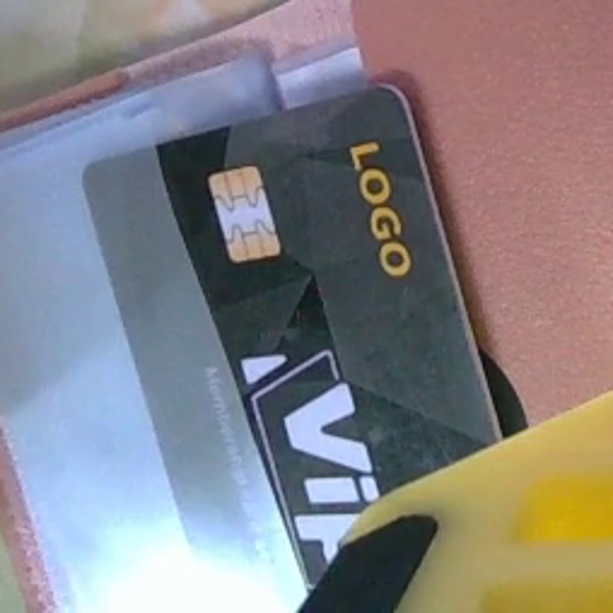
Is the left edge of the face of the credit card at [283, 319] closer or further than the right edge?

further

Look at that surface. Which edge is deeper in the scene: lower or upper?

lower

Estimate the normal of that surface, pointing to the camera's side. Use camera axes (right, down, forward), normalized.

[-0.70, 0.30, -0.65]

